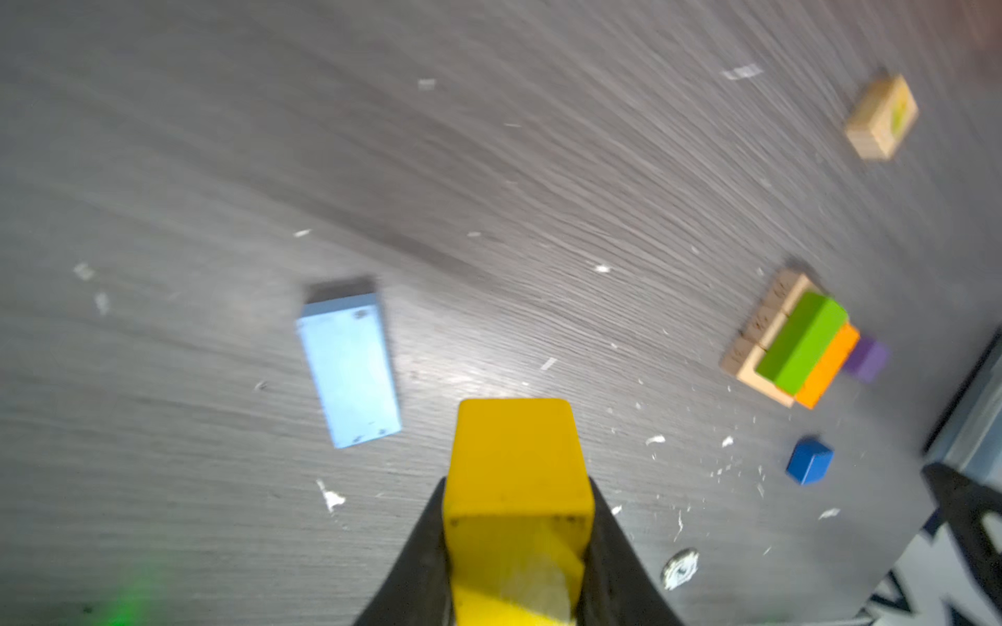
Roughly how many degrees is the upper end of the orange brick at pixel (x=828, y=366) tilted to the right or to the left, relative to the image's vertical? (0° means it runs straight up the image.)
To the right by 33°
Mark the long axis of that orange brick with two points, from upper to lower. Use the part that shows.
(x=854, y=325) and (x=802, y=404)
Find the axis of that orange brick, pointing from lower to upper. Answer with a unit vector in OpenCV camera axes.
[0.46, -0.87, -0.20]
